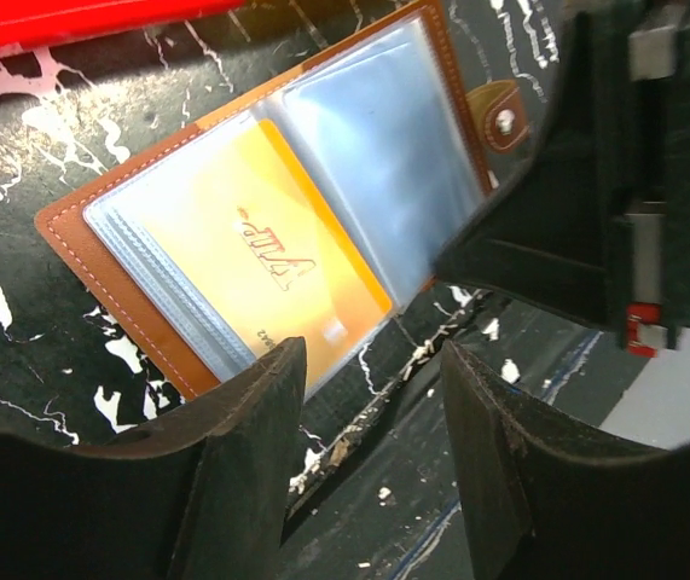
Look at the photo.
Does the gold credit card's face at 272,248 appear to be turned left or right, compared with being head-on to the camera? right
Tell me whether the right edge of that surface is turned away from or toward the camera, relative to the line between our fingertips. away
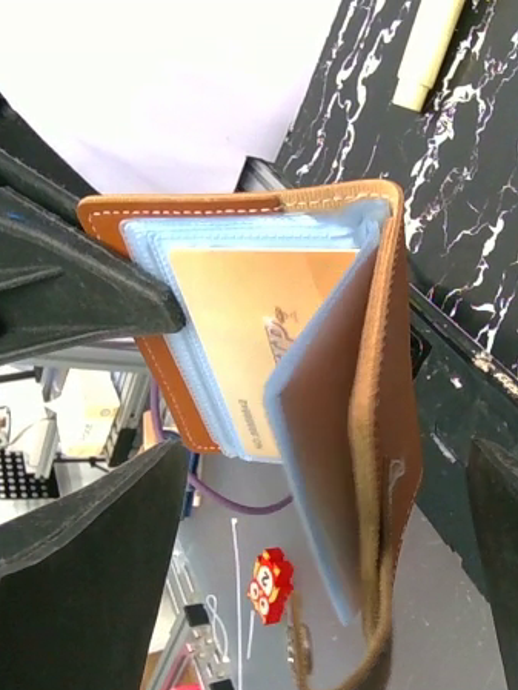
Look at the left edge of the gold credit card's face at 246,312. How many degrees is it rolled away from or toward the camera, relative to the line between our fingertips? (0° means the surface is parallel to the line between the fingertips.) 18° away
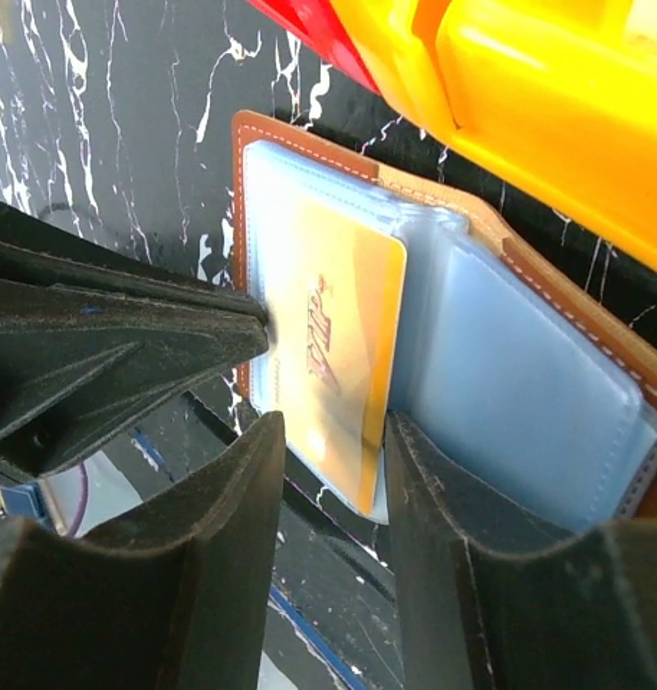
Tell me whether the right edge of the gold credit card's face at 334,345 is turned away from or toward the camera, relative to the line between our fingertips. toward
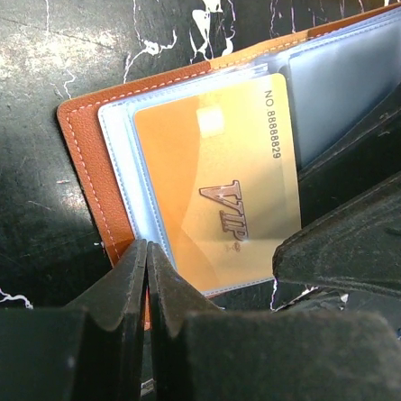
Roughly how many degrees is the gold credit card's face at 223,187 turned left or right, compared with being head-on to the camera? 10° right
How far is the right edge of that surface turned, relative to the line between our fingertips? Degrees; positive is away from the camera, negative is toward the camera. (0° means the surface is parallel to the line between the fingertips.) -2
